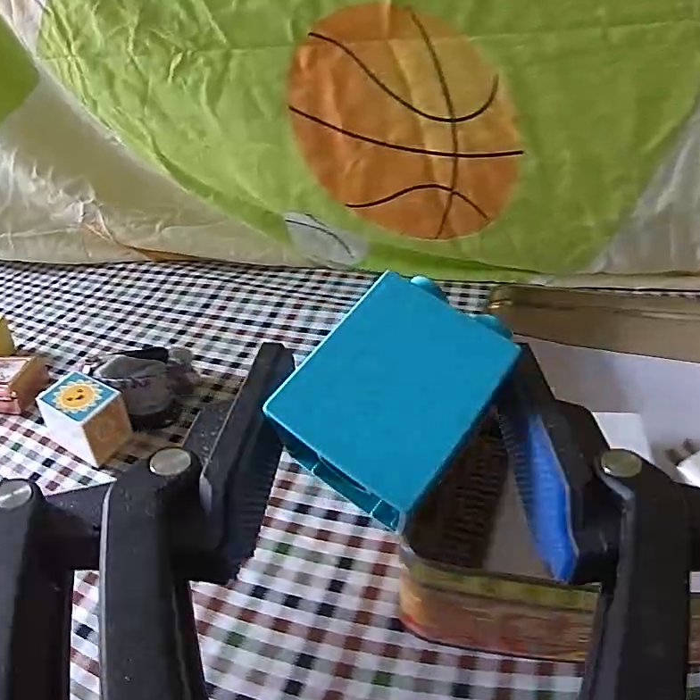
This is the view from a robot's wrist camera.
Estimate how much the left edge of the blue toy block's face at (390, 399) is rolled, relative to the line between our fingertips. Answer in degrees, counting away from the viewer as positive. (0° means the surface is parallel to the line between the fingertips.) -1
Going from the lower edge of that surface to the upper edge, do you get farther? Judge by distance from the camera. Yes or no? Yes.
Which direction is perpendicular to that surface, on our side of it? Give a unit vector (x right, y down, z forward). (-0.04, -0.42, -0.91)
